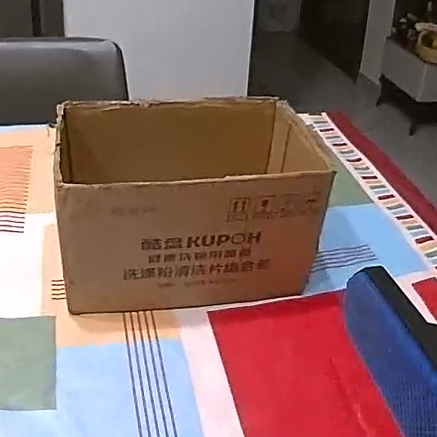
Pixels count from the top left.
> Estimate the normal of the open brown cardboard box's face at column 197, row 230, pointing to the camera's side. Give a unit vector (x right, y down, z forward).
[0.22, 0.63, -0.74]
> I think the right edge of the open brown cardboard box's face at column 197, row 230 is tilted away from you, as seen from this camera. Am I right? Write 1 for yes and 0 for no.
1
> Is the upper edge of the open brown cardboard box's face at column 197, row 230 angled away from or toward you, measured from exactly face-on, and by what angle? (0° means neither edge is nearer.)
Toward by 42 deg
